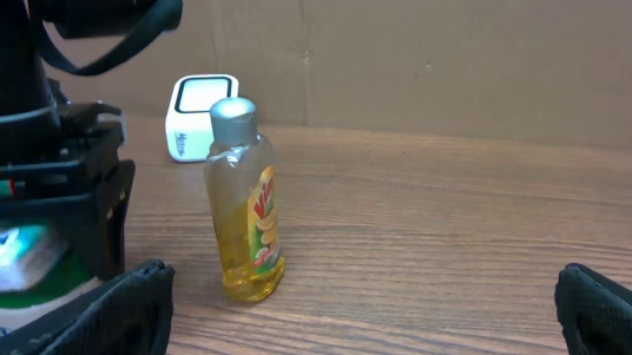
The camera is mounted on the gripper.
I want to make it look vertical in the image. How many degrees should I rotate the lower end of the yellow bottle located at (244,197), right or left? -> turn it 6 degrees left
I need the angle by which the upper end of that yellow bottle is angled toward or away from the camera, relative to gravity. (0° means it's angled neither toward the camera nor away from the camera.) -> 5 degrees away
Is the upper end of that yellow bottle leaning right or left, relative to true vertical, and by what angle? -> 1 degree right
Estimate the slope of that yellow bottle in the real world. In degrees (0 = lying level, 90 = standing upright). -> 85 degrees
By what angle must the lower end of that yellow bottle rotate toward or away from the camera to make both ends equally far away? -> turn it 29 degrees toward the camera
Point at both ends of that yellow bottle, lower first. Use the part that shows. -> (255,301) and (233,98)
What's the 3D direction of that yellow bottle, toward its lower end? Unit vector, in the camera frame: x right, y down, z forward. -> (0.03, 0.90, 0.43)
